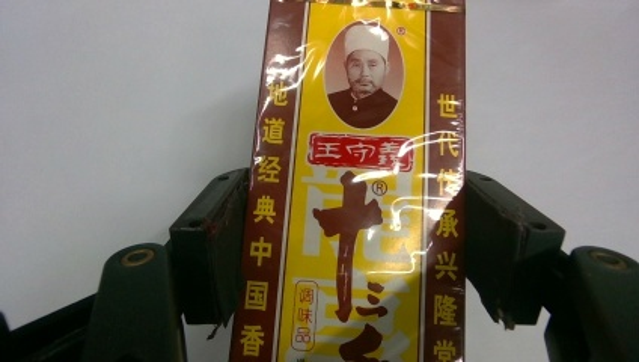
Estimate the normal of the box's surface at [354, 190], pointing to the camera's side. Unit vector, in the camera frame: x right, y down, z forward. (0.03, -0.18, -0.98)
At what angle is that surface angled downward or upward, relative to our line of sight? 9 degrees up
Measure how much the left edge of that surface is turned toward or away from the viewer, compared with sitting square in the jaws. 2 degrees toward
